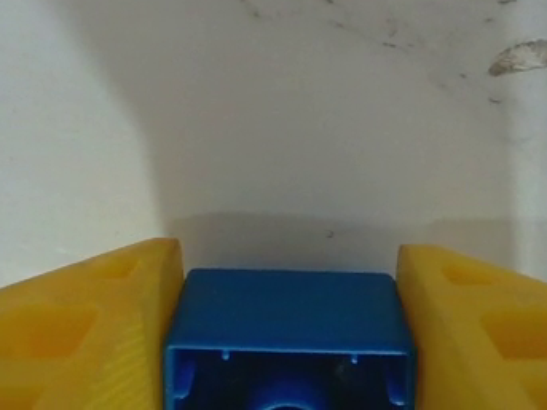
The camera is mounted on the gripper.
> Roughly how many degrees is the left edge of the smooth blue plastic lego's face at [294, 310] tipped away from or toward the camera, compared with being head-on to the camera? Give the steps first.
Normal (right, down, forward): x=0.02, y=-0.91, z=-0.41
Result: 3° toward the camera.
